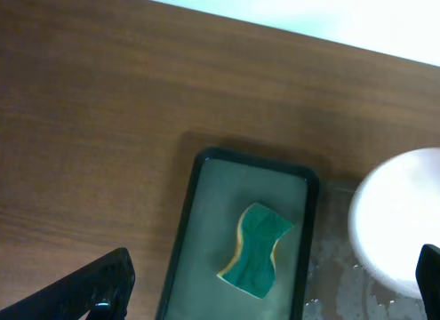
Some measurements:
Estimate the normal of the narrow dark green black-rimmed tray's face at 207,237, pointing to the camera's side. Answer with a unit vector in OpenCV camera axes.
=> x=0.01, y=-0.26, z=-0.97
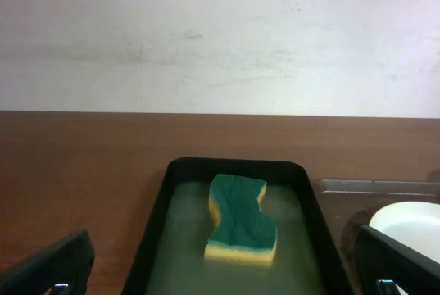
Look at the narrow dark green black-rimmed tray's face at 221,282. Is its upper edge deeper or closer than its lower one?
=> deeper
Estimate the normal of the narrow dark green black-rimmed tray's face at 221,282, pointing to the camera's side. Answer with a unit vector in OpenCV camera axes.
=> x=0.03, y=-0.87, z=-0.50
